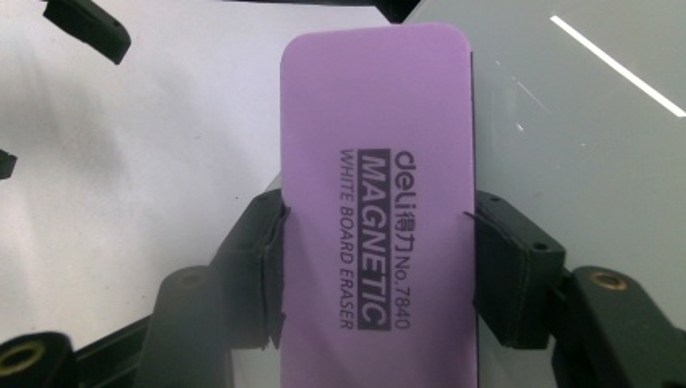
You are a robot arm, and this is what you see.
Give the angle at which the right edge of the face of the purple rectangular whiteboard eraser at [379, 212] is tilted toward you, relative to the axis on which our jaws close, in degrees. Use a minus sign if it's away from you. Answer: 9
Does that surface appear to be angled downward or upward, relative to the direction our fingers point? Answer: Upward
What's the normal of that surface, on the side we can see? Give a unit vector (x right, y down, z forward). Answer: (-0.15, -0.04, -0.99)
